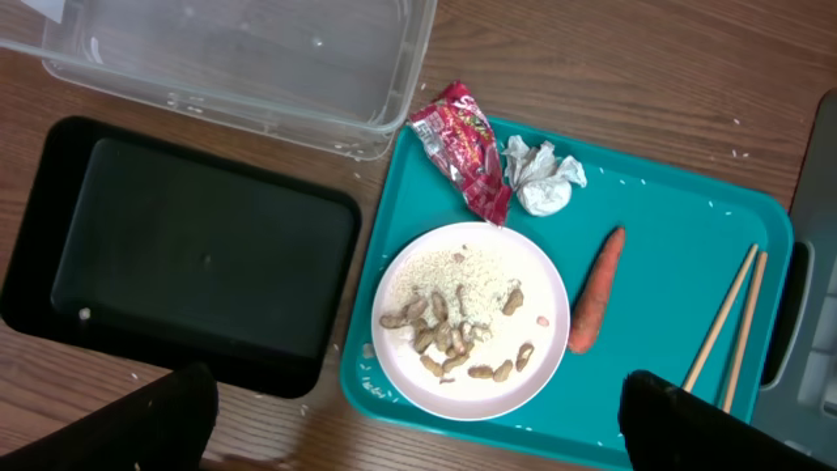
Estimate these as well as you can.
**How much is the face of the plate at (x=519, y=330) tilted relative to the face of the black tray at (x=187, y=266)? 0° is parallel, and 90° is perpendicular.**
2 degrees.

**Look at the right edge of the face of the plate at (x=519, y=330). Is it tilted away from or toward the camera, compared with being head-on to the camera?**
Away.

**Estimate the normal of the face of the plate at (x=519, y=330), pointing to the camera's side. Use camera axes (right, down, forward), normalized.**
x=0.08, y=0.04, z=-1.00

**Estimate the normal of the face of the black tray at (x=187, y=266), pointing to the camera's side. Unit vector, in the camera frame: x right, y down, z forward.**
x=0.07, y=0.01, z=-1.00

